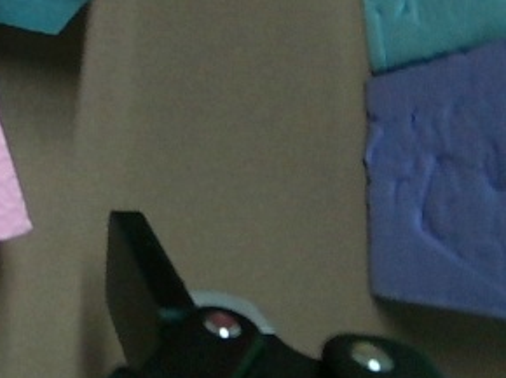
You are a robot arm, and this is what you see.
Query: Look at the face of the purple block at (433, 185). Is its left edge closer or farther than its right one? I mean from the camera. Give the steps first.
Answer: Normal (right, down, forward): [-0.89, -0.09, -0.45]
Result: Farther.
